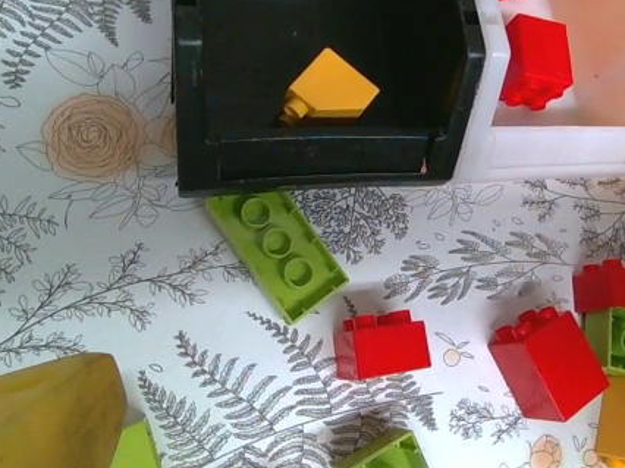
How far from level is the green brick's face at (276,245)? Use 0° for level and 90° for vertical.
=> 2°
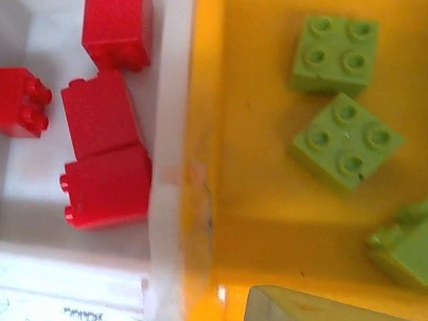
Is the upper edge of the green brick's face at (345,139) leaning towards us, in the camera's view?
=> no
